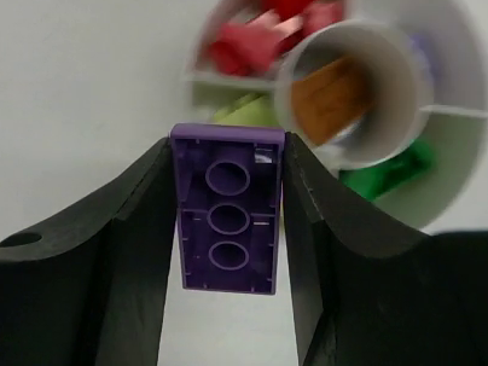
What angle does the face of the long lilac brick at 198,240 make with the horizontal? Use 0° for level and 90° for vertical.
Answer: 28 deg
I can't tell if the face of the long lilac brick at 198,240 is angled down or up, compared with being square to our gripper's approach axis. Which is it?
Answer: up
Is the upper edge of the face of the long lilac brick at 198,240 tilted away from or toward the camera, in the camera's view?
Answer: toward
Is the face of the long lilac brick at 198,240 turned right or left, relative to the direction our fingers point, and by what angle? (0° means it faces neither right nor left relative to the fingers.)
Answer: 0 deg
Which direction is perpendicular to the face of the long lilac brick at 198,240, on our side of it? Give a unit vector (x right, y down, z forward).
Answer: [-0.01, 0.59, -0.81]
